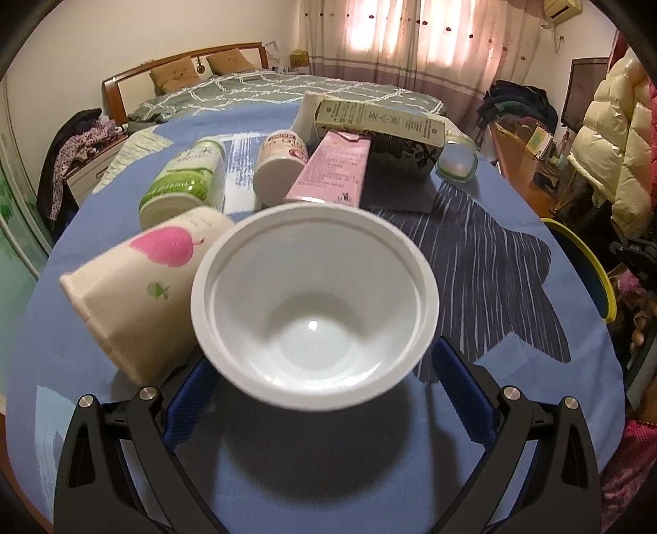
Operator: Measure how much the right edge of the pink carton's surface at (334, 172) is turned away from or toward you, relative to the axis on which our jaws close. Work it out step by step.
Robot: Normal (right, down, forward): (0.08, -0.64, -0.76)
Line between the fingertips: (1.00, 0.01, 0.02)
Result: 3° away from me.
